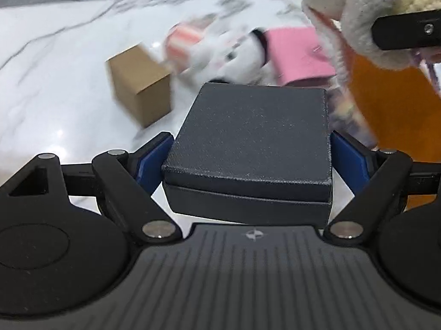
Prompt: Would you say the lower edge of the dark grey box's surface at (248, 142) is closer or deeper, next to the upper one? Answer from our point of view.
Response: Closer.

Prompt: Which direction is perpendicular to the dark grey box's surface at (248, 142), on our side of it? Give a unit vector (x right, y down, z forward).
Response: [-0.13, -0.66, -0.74]

